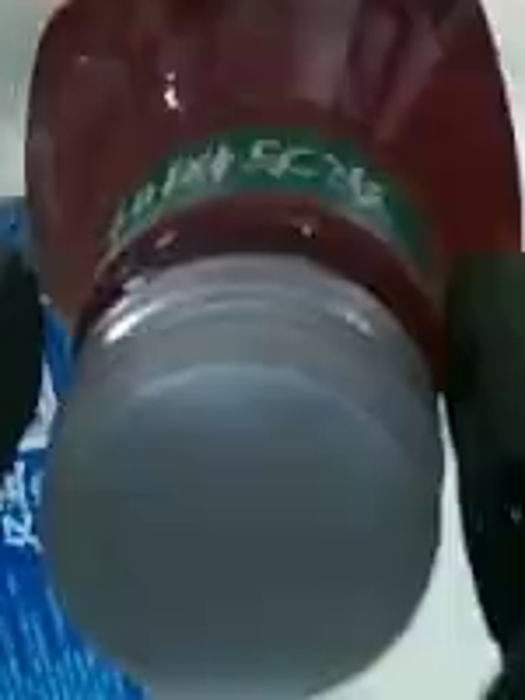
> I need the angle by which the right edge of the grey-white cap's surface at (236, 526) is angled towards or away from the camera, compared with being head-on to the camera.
Towards by 6 degrees
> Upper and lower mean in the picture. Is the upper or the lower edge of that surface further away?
Lower
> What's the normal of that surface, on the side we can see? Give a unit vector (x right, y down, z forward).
(-0.07, 0.51, -0.85)
